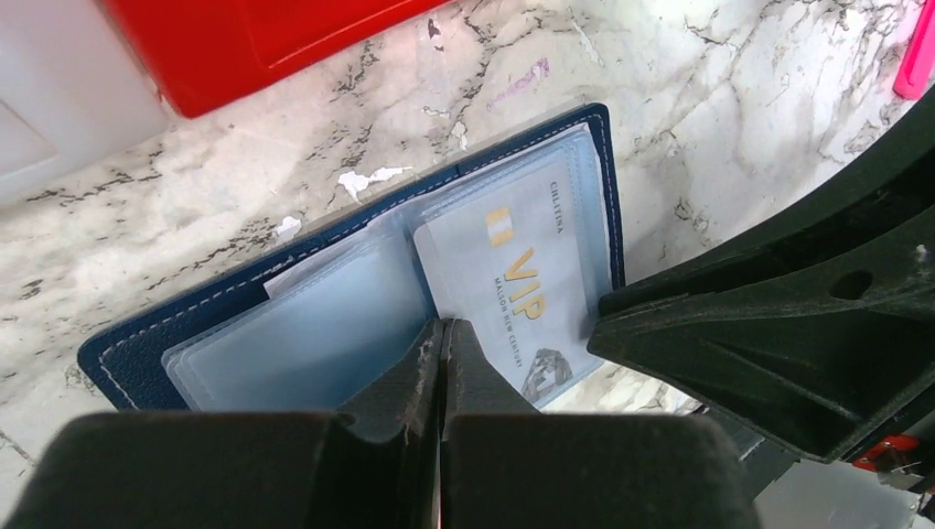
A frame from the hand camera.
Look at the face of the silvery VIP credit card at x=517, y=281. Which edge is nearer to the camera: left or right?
Left.

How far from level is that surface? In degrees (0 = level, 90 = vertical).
1°.

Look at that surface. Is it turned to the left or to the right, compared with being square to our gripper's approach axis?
Right.

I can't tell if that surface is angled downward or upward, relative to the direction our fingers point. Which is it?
Up.

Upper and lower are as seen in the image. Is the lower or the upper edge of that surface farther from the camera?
Lower.

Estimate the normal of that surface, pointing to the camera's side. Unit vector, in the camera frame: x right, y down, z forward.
[0.52, 0.25, -0.82]

